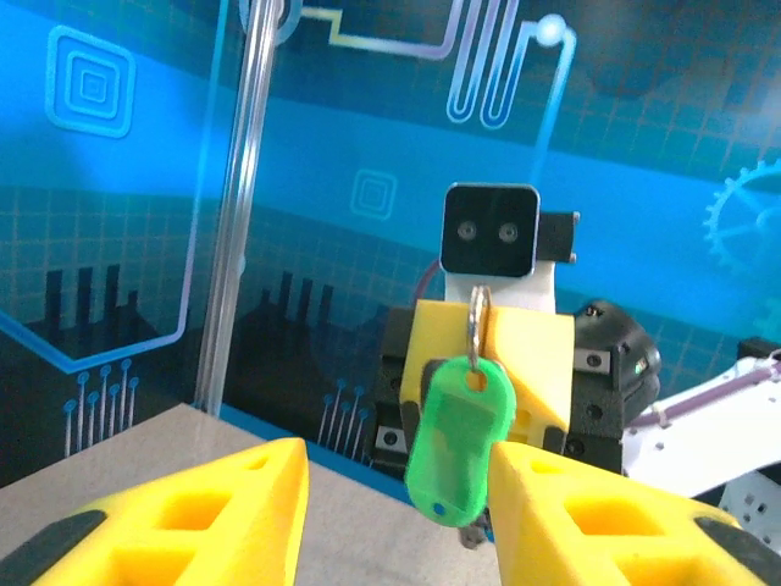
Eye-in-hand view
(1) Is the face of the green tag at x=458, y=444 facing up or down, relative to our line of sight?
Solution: Down
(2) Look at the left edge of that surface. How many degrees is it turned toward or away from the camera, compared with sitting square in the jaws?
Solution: Away from the camera by 26°
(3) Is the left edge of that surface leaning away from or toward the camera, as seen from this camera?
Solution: Away from the camera
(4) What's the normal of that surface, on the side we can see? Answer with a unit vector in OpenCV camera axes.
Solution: (-0.45, 0.12, -0.88)
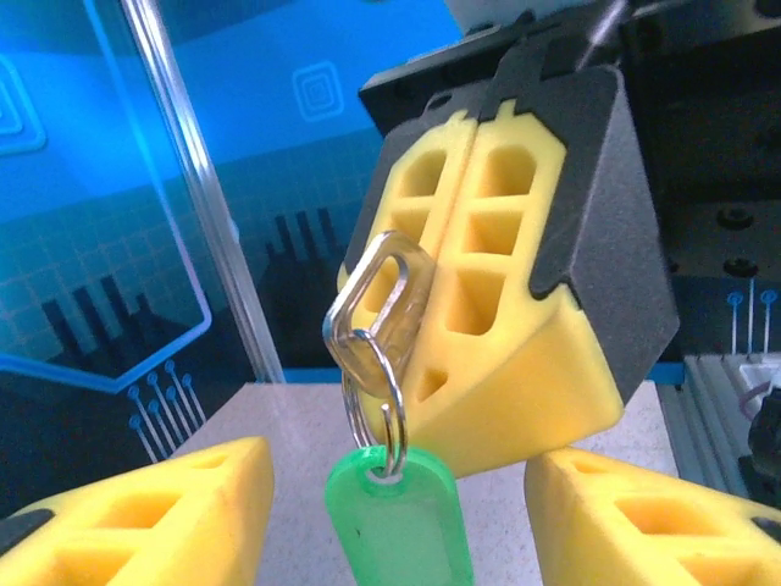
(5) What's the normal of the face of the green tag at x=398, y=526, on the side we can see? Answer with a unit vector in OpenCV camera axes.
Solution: (-0.05, 0.46, -0.89)
